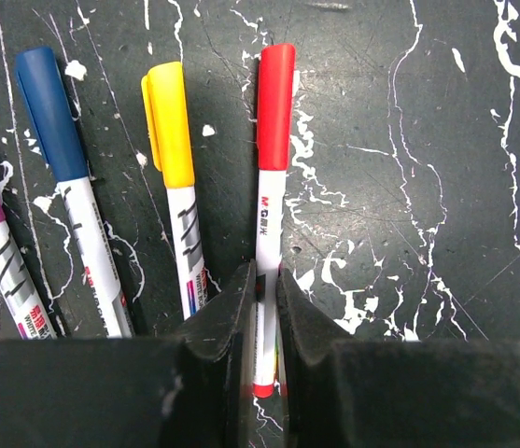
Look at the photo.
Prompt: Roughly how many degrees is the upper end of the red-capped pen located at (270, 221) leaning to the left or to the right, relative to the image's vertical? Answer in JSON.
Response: {"direction": "right", "degrees": 2}

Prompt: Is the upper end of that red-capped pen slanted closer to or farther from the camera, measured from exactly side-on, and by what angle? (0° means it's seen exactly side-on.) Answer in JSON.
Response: {"direction": "closer", "degrees": 21}

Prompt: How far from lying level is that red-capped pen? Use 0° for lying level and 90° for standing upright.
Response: 2°

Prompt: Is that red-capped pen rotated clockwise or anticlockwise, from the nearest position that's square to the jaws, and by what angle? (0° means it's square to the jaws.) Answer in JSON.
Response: {"direction": "clockwise", "degrees": 2}

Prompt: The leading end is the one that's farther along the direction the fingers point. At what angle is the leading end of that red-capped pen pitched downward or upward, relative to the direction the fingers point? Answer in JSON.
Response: {"direction": "up", "degrees": 58}

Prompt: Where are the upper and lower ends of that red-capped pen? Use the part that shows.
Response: (276, 43) and (263, 397)

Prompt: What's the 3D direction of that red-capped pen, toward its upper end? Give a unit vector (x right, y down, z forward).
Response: (0.03, -0.95, -0.30)

